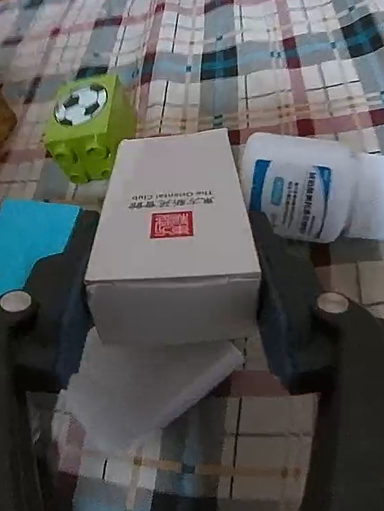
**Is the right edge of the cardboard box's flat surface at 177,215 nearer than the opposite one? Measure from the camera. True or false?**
True.

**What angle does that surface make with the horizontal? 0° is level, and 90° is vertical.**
24 degrees.

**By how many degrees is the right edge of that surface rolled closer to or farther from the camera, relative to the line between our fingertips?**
8 degrees closer.

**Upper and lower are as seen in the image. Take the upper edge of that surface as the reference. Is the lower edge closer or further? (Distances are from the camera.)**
Closer.

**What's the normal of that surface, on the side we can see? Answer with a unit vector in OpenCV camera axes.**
(-0.11, -0.72, -0.68)

